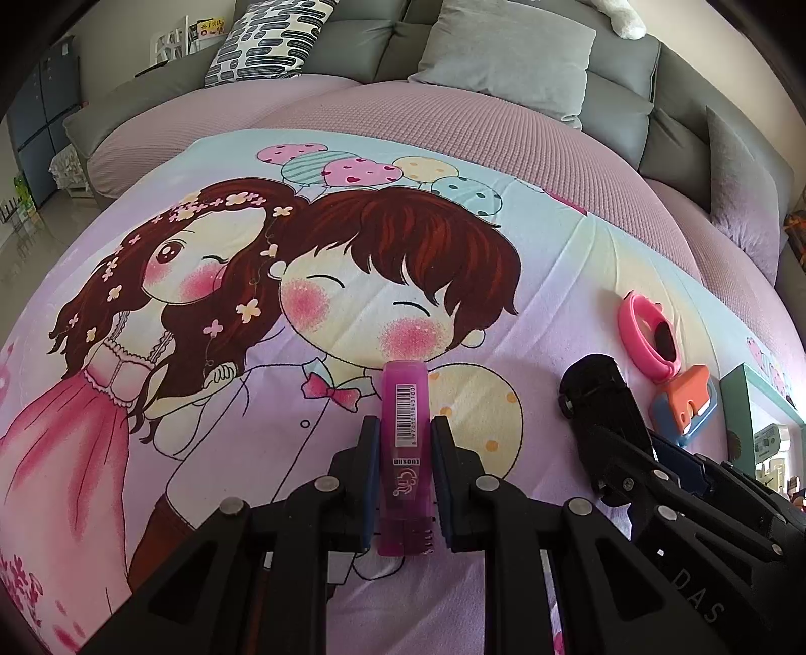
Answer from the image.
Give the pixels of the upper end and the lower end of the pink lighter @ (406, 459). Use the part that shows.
(405, 360) and (407, 556)
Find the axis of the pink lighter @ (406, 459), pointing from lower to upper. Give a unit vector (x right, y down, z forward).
[-0.01, -0.87, 0.49]
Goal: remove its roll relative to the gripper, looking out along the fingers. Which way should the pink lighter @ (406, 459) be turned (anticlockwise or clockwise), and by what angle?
turn it clockwise by 1 deg
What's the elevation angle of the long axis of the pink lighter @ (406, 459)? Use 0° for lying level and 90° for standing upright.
3 deg
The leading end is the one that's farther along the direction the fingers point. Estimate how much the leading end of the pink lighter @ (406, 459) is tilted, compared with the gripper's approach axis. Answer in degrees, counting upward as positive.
49
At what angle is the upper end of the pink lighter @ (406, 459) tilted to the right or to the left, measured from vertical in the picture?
left by 1 deg
